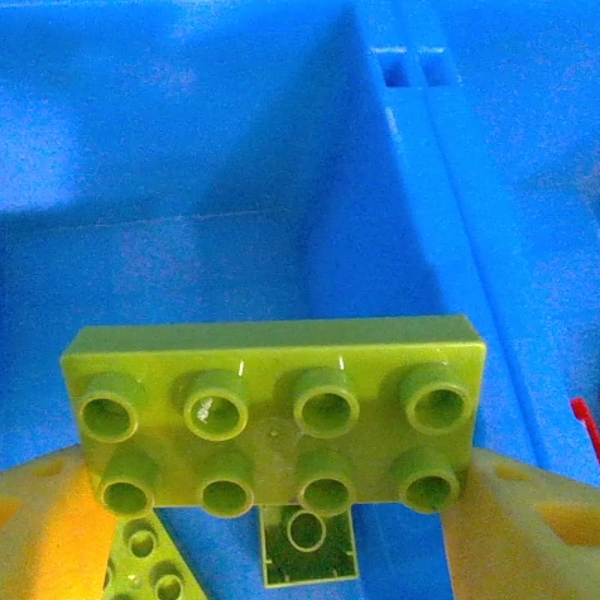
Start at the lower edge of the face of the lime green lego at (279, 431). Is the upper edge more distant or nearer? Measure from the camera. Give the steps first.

Normal (right, down, forward): (0.06, 0.37, -0.93)
Result: nearer

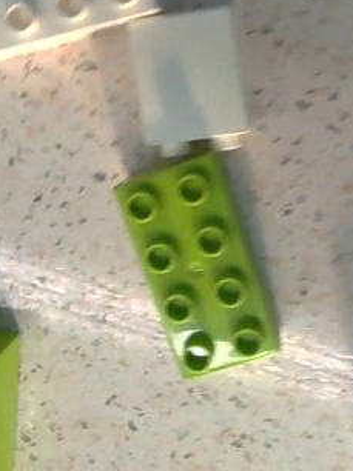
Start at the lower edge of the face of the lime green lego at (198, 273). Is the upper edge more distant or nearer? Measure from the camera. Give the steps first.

Normal (right, down, forward): (-0.13, 0.25, -0.96)
Result: nearer

